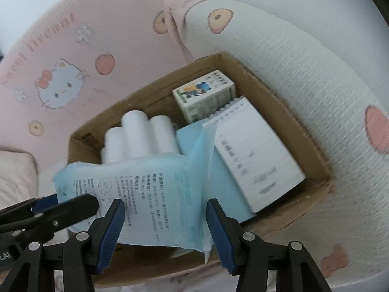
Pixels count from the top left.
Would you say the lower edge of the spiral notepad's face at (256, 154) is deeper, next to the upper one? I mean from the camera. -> No
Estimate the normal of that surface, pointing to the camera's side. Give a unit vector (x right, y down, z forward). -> (-0.47, -0.30, -0.83)
